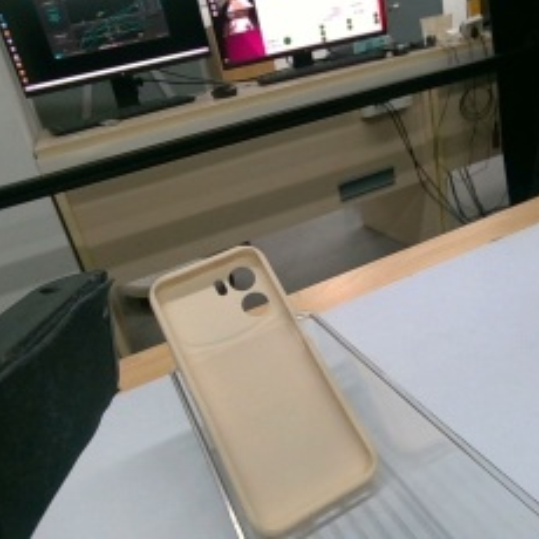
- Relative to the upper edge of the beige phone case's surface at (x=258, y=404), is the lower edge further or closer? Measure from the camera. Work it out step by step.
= Normal (right, down, forward): (0.04, -0.50, -0.86)
Result: closer
